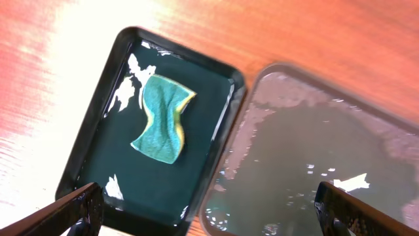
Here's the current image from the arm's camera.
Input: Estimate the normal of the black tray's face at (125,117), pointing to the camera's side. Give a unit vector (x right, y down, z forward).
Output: [0.10, 0.03, -1.00]
